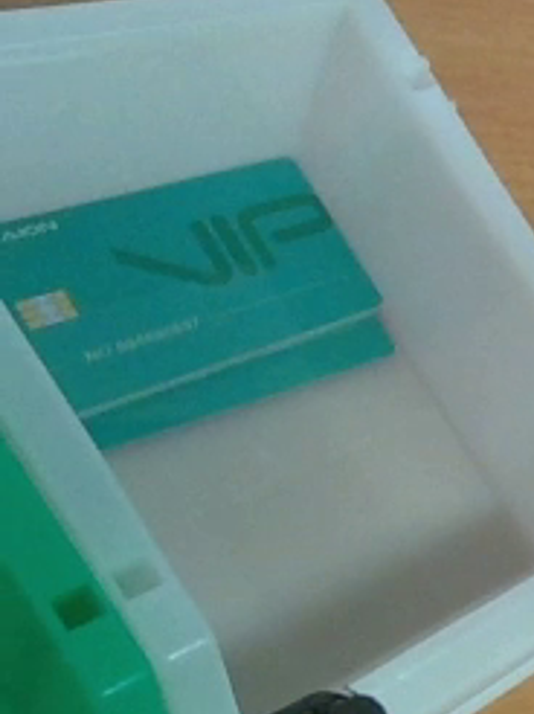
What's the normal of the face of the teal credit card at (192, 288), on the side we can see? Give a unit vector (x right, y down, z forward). [0.18, -0.41, -0.89]
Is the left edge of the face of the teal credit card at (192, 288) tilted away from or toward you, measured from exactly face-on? toward
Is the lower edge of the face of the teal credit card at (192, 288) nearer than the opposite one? yes
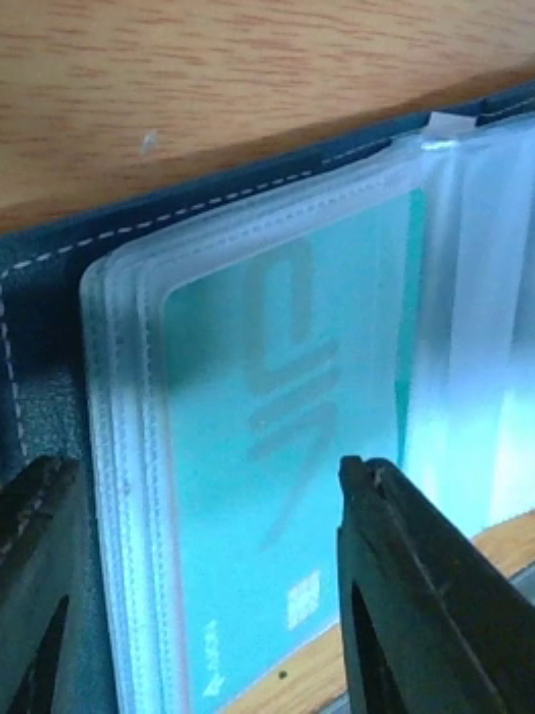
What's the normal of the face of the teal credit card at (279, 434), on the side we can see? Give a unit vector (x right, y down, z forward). [0.67, 0.41, -0.62]
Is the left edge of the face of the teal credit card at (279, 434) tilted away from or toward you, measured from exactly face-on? toward
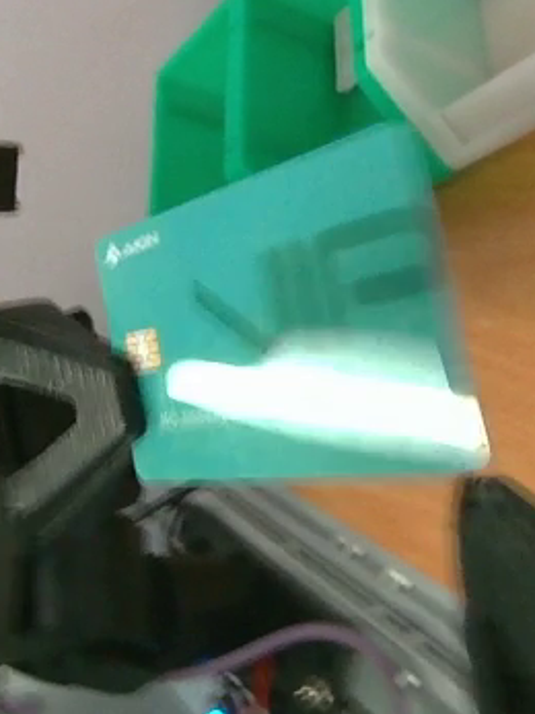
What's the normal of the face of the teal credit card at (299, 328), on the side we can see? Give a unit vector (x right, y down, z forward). [-0.67, 0.12, -0.74]
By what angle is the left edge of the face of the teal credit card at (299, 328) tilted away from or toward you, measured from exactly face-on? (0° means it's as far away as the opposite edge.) 40 degrees away
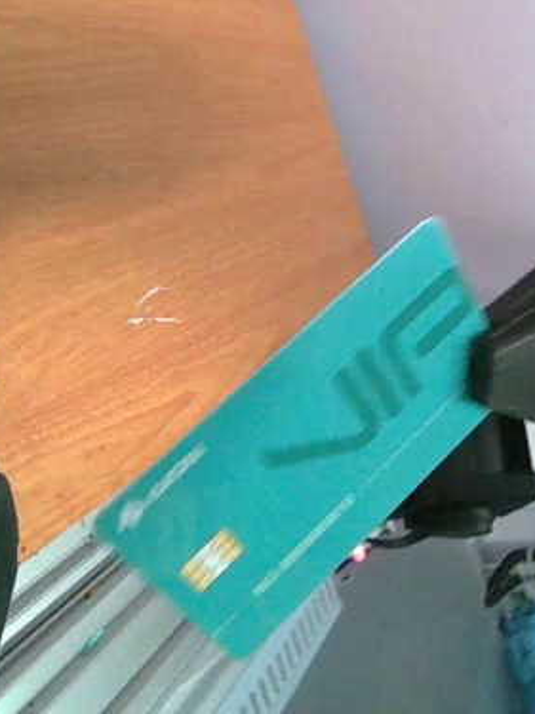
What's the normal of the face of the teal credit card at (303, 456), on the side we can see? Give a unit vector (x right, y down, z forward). [0.47, 0.35, -0.81]
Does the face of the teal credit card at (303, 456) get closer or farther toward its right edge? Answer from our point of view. farther
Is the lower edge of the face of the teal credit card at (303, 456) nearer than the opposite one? no
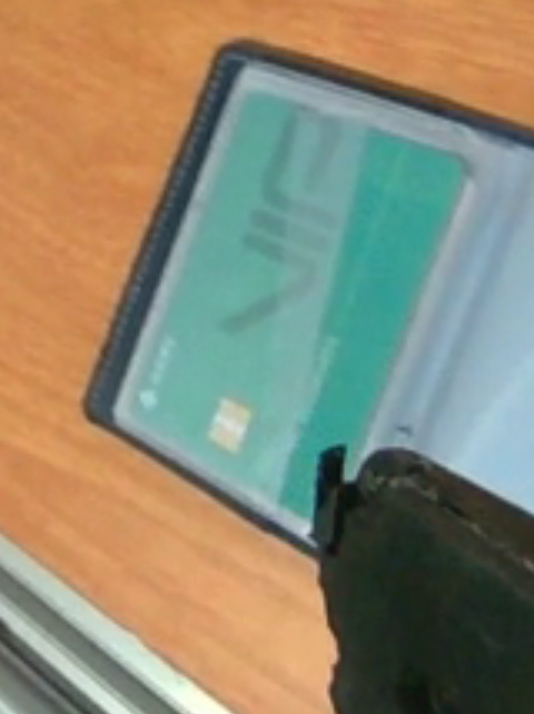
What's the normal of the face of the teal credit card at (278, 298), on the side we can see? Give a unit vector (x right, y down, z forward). [-0.50, -0.05, -0.86]
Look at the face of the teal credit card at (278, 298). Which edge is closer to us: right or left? right
